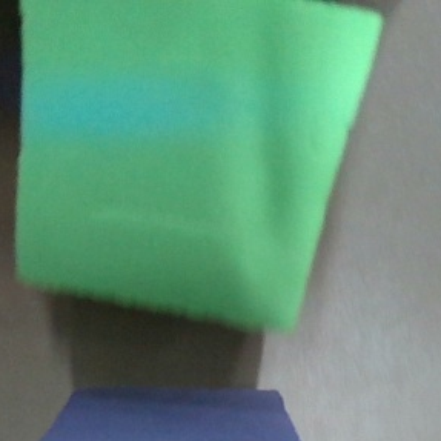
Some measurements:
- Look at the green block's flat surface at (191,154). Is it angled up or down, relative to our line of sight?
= down
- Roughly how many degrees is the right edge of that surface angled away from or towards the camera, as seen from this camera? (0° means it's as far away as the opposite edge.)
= 6° towards
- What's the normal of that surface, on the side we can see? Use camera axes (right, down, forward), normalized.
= x=-0.06, y=0.28, z=-0.96
